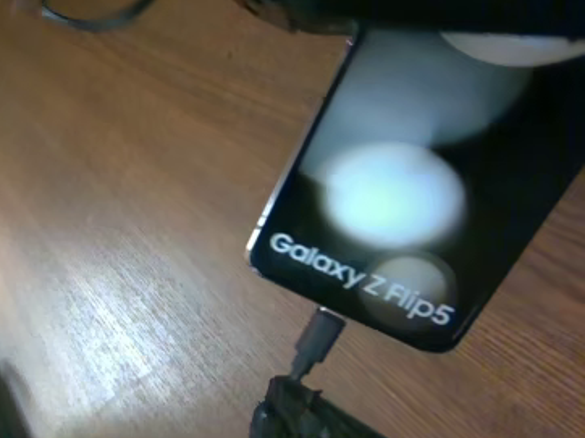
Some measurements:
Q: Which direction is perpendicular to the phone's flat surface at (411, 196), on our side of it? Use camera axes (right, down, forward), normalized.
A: [-0.03, 0.14, -0.99]
